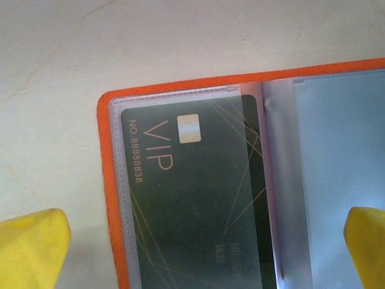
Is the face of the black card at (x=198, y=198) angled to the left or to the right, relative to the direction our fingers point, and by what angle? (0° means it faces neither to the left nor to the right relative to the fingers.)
1° right
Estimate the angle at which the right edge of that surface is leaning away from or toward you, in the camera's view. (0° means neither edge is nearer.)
0°
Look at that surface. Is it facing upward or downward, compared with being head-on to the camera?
down
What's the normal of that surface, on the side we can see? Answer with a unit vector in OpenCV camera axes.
x=-0.03, y=0.10, z=-0.99
